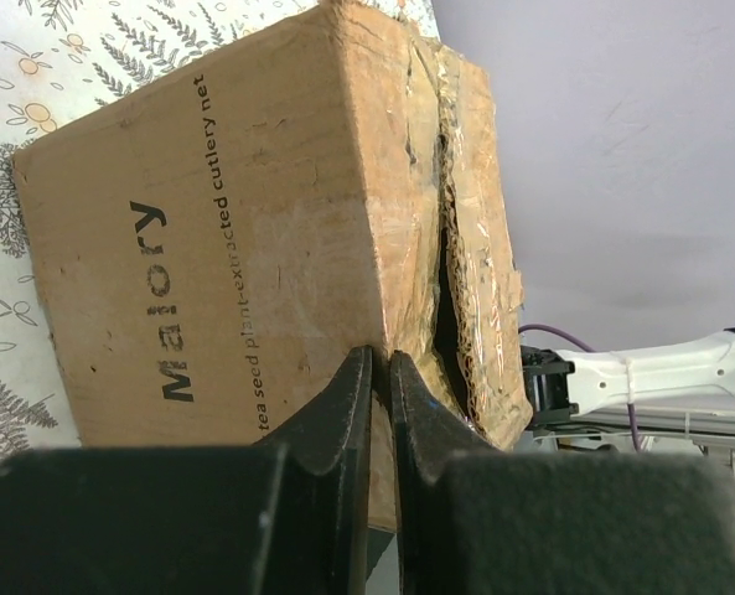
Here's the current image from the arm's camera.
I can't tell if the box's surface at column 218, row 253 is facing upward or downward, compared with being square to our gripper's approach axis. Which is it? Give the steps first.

Normal (right, down, forward): x=-0.55, y=0.23, z=-0.80
Fingers: x=0.03, y=-0.76, z=0.65
Result: upward

